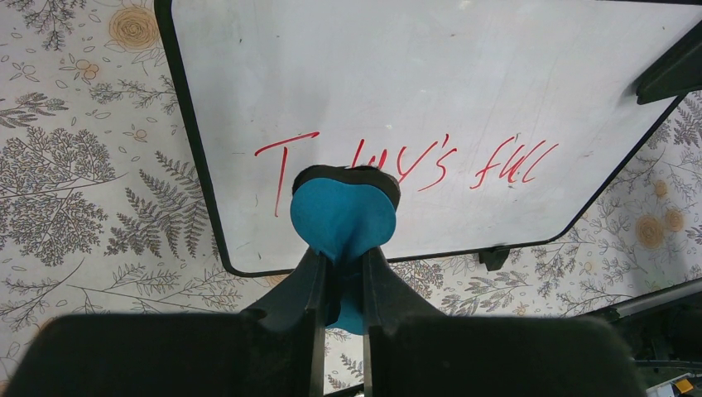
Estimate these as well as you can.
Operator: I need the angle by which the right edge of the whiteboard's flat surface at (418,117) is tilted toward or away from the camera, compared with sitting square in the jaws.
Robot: away by 12 degrees
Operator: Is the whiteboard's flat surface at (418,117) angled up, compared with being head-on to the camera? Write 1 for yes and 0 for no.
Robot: 0
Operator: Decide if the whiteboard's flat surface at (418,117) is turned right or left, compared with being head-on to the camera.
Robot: right
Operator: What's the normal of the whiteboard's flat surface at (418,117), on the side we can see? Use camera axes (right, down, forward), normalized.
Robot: [0.20, 0.72, -0.67]
